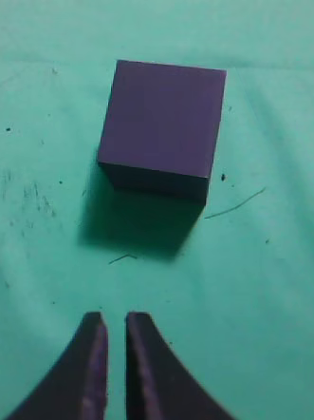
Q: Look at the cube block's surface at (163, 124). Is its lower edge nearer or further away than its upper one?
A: Nearer
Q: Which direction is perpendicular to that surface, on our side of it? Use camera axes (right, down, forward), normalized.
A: [-0.09, -0.27, -0.96]
